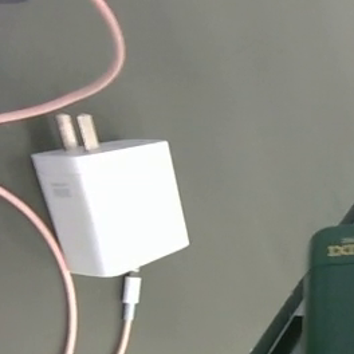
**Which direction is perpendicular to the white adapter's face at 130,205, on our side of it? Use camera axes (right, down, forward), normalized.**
x=0.70, y=0.01, z=-0.72

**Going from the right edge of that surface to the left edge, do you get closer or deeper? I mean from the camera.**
closer

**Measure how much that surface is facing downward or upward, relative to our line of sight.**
down by 3°

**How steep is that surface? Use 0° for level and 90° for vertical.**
2°

